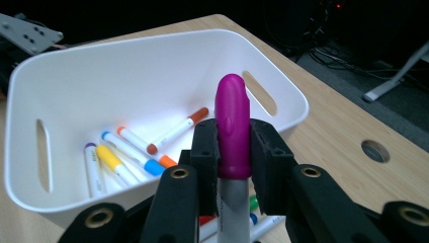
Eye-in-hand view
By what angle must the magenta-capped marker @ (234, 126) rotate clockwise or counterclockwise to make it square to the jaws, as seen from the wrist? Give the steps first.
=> Ends: upper (232, 74); lower (235, 178)
Axis, lower to upper (right, down, forward): x=-0.01, y=-0.97, z=0.23
Fingers: x=-0.01, y=-0.31, z=0.95
Result: Turn it clockwise by 1 deg.
